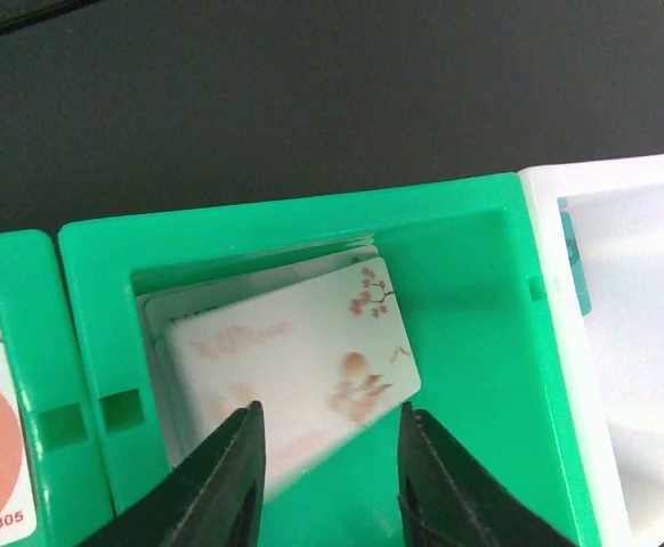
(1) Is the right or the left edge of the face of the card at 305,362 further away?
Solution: The right edge
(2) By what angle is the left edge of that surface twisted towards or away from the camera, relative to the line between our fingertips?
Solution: Towards the camera by 26°
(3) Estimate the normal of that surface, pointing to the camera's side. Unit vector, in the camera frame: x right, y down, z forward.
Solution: [0.43, -0.06, -0.90]
